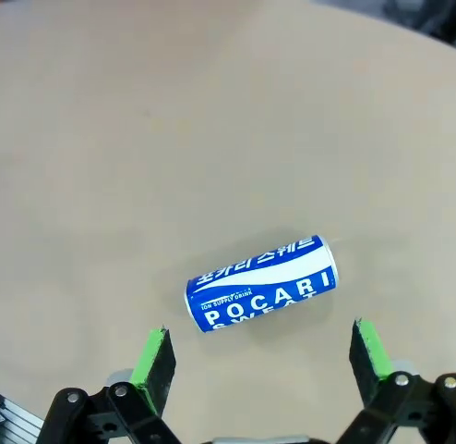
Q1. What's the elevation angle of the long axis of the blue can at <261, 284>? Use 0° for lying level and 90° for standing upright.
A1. 2°.

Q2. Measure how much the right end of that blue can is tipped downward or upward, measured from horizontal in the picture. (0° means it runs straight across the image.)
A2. 21° up.

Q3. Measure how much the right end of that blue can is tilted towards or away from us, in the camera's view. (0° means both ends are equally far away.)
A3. 3° towards.

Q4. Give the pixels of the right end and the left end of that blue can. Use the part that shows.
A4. <332, 256> and <189, 311>

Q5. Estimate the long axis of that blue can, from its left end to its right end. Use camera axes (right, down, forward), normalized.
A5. [0.93, -0.36, -0.08]

